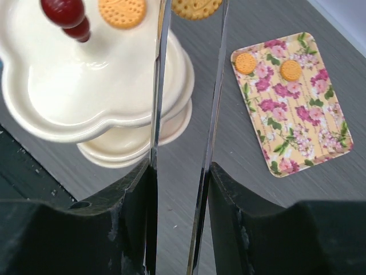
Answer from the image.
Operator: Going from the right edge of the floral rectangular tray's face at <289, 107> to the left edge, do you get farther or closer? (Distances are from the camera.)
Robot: Closer.
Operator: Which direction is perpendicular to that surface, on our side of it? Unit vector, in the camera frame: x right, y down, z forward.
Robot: x=0.10, y=-0.10, z=-0.99
